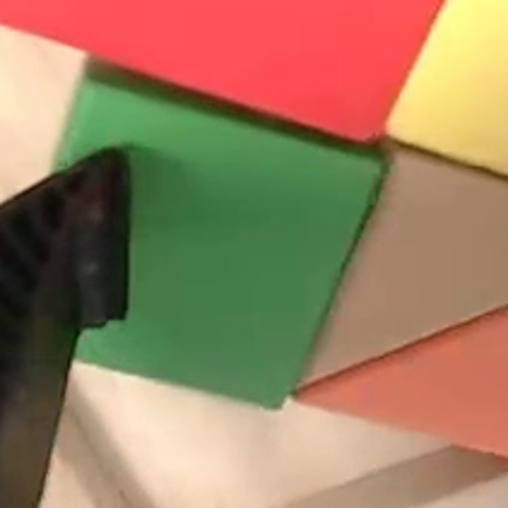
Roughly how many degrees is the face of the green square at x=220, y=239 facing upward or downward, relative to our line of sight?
Down by 35 degrees

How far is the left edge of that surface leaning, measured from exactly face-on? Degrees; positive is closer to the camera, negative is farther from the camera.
2

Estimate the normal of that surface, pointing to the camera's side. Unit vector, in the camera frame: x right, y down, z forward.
[0.06, 0.59, -0.81]

